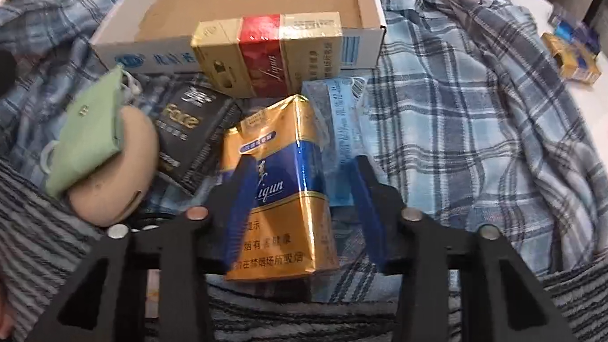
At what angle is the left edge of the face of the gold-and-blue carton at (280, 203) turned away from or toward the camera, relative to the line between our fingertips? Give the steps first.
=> Normal (right, down, forward): x=-0.51, y=-0.25, z=-0.83
Line between the fingertips: x=1.00, y=0.00, z=0.02
Result: Away from the camera by 31°.
